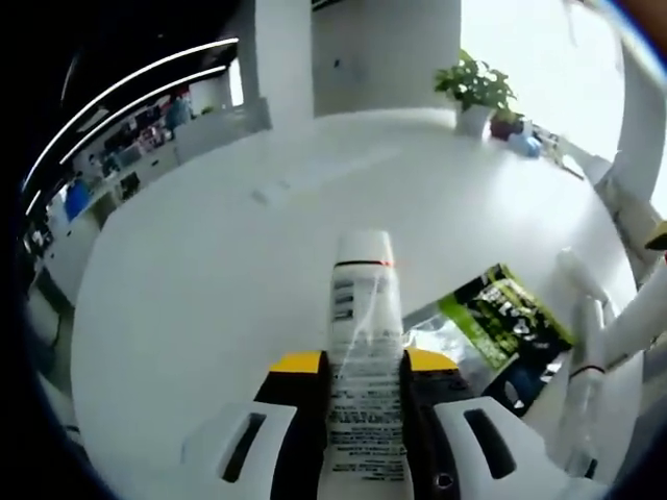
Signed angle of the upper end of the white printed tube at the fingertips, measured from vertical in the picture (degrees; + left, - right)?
0
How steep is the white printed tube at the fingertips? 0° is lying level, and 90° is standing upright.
4 degrees
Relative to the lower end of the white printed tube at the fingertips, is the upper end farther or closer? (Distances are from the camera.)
Farther
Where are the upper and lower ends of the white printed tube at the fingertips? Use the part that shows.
(365, 231) and (364, 481)
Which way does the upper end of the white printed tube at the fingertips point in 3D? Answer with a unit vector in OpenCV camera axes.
[0.09, -0.73, 0.68]
